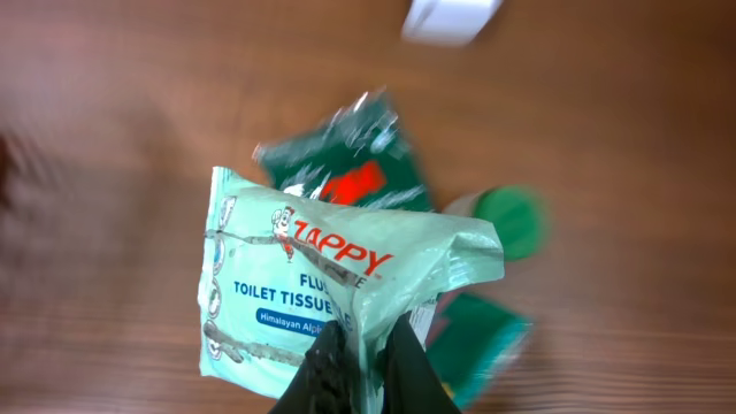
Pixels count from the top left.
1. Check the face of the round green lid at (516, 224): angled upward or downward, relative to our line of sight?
upward
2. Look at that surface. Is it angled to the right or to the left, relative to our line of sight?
to the right
